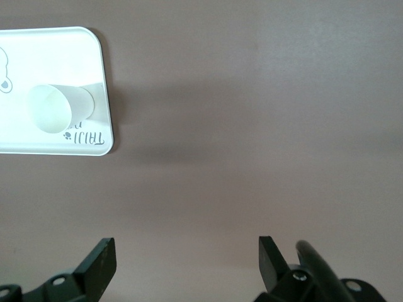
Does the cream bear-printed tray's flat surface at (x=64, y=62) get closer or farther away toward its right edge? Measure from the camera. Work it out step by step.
Normal (right, down, forward): x=-0.14, y=0.31, z=-0.94
Result: closer
